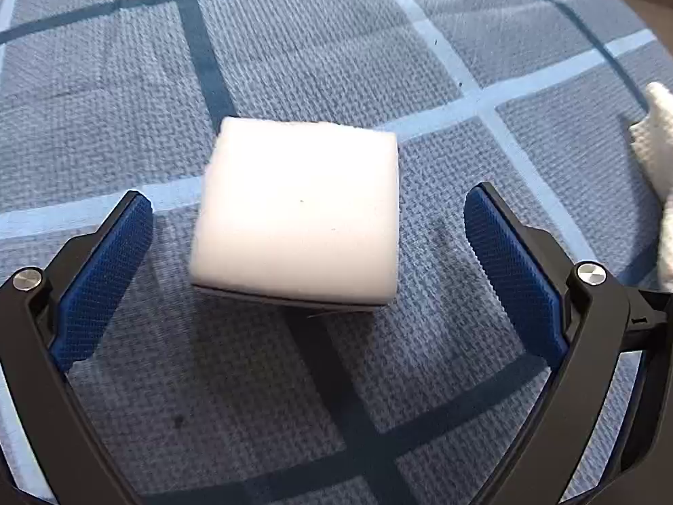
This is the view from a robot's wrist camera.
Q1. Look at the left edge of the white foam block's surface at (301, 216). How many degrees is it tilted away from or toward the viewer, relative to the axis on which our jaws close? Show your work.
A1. Normal (right, down, forward): [0.12, -0.28, -0.95]
Line between the fingertips: [1.00, -0.02, 0.09]
Result: toward by 2°

